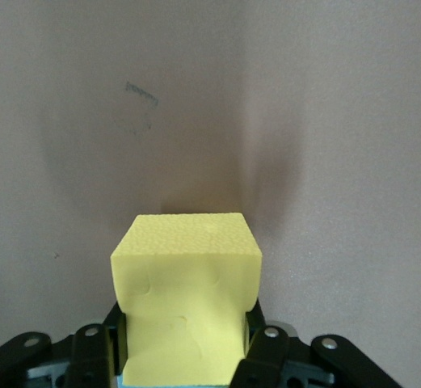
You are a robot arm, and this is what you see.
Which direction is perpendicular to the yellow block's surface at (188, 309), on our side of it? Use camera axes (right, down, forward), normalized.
(-0.04, 0.25, -0.97)
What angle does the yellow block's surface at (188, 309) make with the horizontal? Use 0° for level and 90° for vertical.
6 degrees
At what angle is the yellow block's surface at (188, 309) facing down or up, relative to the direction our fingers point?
10 degrees down
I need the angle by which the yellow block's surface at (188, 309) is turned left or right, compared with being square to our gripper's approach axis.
3 degrees left
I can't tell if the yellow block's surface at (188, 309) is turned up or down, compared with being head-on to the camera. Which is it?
Down
